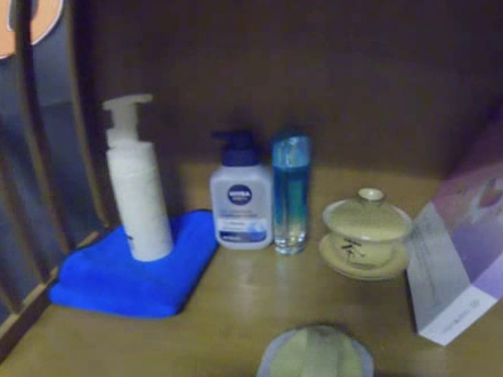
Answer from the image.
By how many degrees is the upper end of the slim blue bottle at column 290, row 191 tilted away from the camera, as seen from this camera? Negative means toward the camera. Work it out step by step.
Ends: upper column 291, row 129; lower column 290, row 254
Axis, lower to upper (right, down, forward): (-0.05, -0.92, -0.38)
Result: -24
